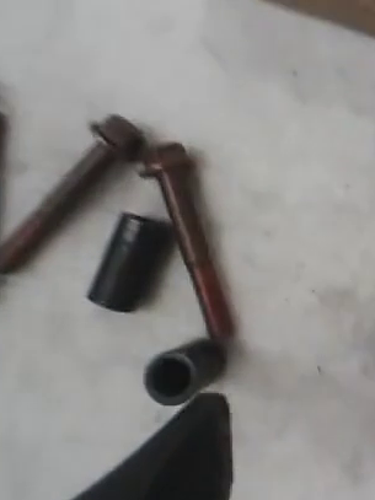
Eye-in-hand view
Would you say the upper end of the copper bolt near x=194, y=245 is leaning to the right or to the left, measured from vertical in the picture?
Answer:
left
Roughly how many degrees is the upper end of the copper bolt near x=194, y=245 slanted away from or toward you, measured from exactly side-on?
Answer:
6 deg away
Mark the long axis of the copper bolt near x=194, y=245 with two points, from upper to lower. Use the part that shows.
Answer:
x=163, y=144 and x=223, y=341
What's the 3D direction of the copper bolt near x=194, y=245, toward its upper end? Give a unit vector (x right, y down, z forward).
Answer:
(-0.28, -0.96, 0.09)
